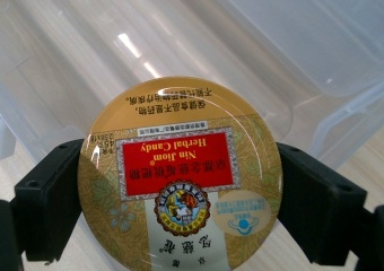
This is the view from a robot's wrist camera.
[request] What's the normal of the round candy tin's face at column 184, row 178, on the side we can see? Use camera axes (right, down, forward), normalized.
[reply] (0.13, -0.12, -0.98)
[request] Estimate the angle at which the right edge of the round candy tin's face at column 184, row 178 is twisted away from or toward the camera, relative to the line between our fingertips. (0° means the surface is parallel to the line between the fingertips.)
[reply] Toward the camera by 2°.
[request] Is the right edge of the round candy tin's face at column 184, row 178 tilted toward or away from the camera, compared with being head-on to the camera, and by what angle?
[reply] Away from the camera by 6°.
